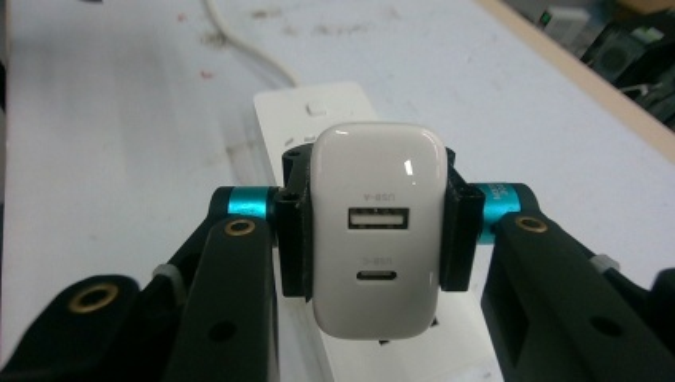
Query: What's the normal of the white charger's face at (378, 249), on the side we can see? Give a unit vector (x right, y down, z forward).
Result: [-0.02, 0.23, -0.97]
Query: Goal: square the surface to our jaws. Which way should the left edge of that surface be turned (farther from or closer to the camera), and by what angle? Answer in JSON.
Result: {"turn": "closer", "degrees": 2}
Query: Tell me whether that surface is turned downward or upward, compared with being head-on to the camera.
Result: down
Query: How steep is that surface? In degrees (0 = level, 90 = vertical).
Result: 49 degrees
